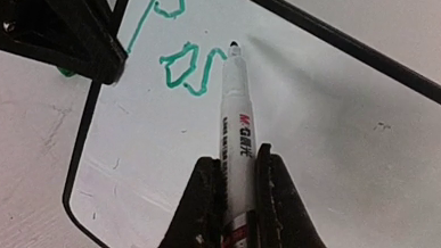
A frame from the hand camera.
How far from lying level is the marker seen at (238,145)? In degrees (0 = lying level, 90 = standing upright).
26°
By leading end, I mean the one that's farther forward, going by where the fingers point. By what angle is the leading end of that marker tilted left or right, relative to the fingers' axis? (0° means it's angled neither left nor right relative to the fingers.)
1° left
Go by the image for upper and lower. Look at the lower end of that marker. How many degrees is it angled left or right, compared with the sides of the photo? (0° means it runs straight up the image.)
2° right
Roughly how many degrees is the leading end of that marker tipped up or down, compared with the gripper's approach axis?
9° down
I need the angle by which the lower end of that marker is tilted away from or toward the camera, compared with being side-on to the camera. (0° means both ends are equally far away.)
52° toward
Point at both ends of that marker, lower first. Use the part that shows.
(242,247) and (234,42)
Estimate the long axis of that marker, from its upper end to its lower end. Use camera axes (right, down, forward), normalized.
[-0.01, 0.63, -0.78]
